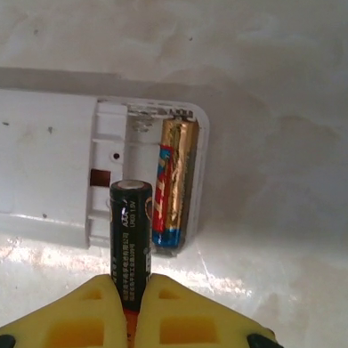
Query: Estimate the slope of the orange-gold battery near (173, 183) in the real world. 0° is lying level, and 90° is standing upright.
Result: 1 degree
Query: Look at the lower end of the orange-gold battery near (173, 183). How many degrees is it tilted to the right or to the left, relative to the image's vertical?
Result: left by 7 degrees
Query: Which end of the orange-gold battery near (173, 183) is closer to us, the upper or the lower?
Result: upper
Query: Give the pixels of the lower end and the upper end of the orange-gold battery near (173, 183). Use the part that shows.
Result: (165, 248) and (181, 118)
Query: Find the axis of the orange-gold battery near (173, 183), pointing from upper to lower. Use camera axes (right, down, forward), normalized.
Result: [-0.12, 0.98, 0.18]
